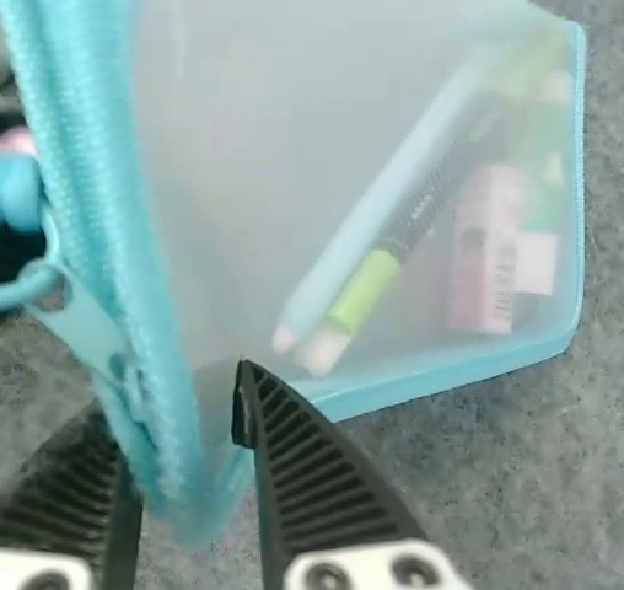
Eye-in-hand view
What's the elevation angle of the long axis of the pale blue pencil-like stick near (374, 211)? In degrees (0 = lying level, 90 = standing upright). 1°
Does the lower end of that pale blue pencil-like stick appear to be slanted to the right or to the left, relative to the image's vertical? Left
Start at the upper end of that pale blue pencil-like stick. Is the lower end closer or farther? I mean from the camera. Closer
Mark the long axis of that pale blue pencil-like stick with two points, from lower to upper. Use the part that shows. (274, 348) and (491, 48)
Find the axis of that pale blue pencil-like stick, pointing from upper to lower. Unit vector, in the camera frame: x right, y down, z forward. x=-0.57, y=0.80, z=-0.20
